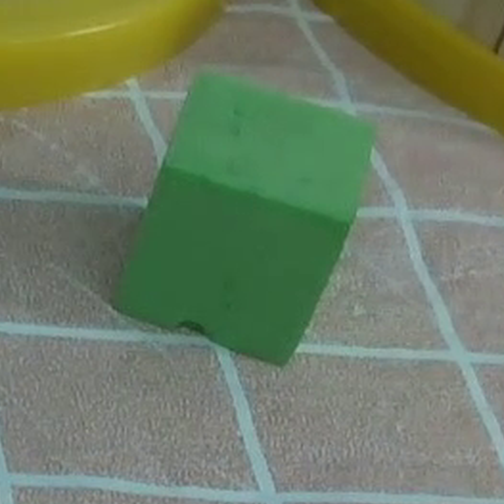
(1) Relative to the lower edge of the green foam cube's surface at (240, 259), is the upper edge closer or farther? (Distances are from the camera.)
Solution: Closer.
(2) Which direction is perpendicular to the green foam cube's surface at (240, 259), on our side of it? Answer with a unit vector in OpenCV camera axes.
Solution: (-0.12, 0.54, -0.83)
